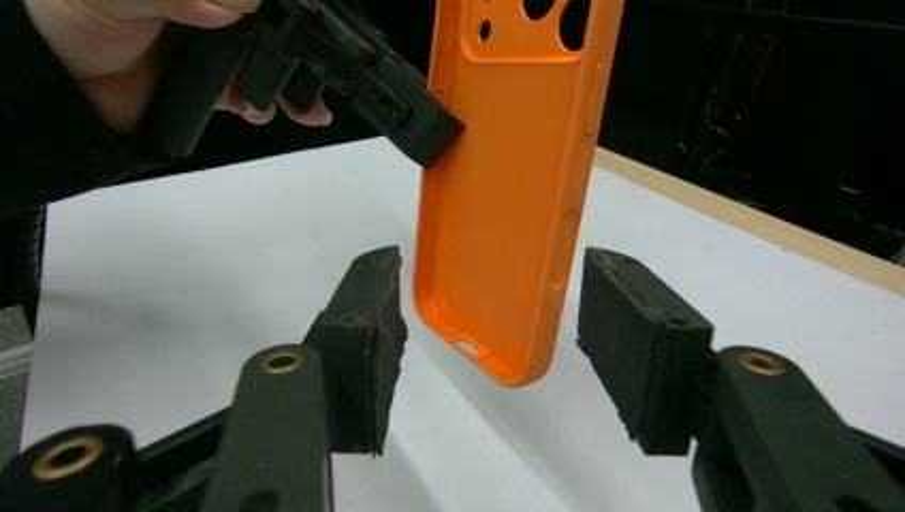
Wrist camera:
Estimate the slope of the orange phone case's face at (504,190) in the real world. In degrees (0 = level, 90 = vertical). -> 77°
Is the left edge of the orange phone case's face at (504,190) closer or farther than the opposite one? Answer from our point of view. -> farther
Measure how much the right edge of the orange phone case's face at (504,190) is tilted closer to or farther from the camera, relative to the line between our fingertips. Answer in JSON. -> {"direction": "closer", "degrees": 54}
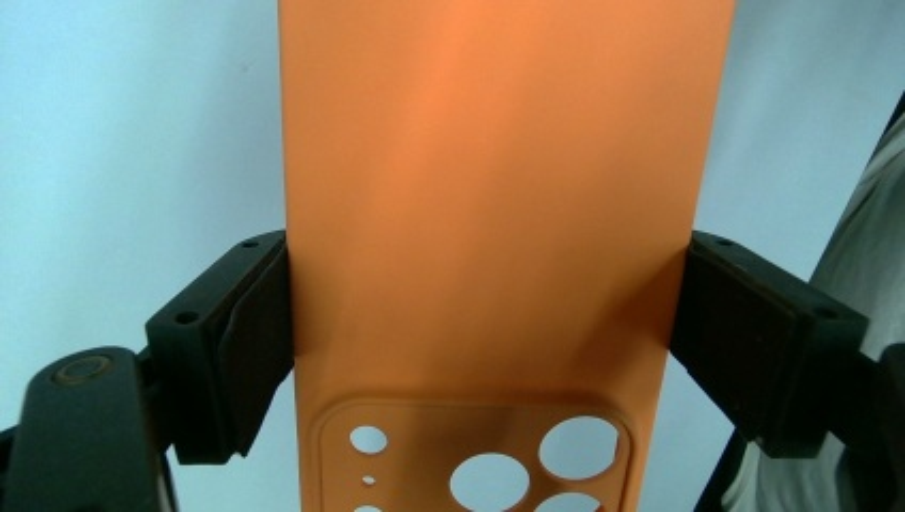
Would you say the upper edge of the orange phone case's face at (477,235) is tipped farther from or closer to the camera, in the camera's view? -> closer
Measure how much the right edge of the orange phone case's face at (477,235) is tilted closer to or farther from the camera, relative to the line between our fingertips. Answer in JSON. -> {"direction": "farther", "degrees": 2}
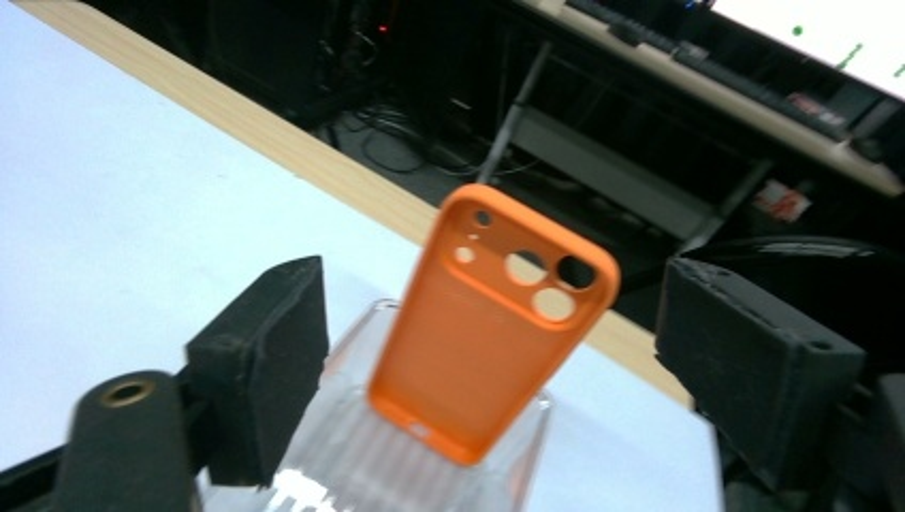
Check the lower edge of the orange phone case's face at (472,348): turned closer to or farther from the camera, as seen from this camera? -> farther
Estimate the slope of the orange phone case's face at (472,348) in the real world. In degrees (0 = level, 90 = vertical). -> 88°
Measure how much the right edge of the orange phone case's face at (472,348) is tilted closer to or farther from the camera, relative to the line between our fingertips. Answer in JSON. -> {"direction": "closer", "degrees": 21}
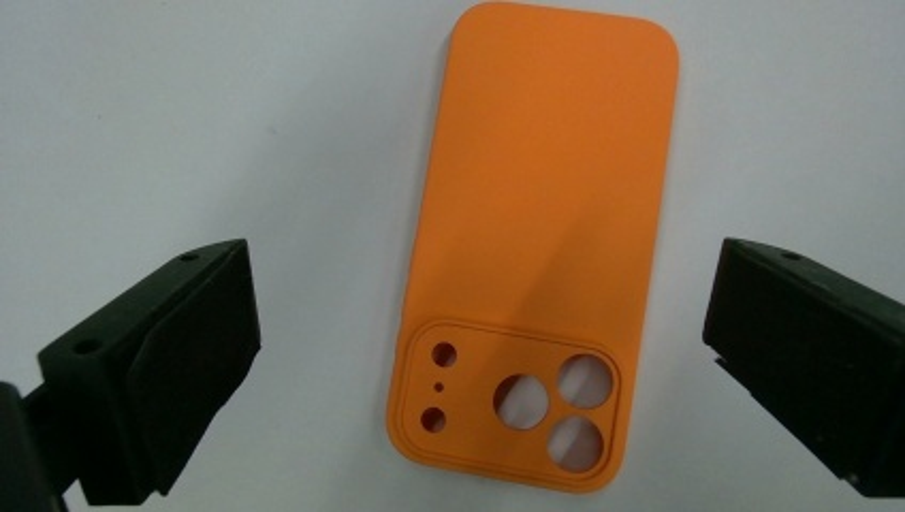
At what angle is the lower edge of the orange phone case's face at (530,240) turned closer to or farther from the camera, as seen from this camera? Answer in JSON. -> {"direction": "closer", "degrees": 6}
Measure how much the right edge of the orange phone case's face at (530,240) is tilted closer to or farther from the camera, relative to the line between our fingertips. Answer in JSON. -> {"direction": "closer", "degrees": 3}
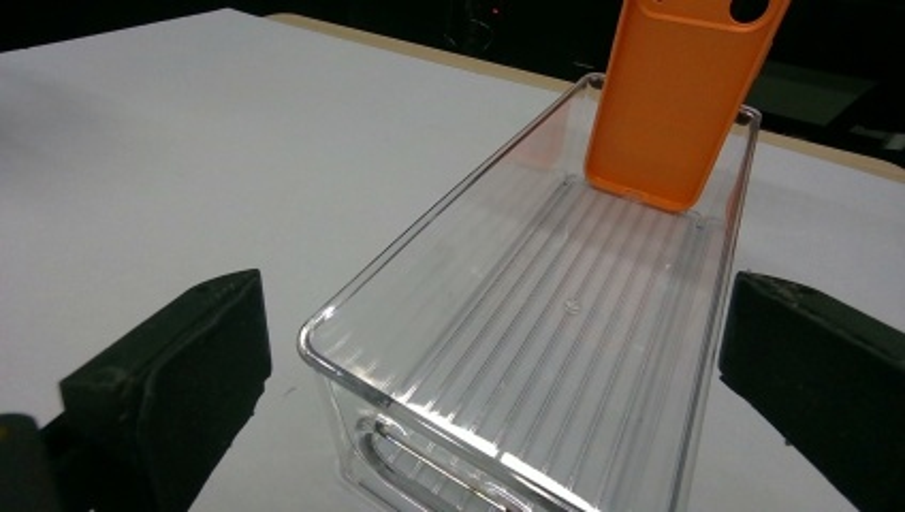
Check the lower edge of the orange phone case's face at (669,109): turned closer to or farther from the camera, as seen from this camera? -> farther
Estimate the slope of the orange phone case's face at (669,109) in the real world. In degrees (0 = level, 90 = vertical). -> 88°
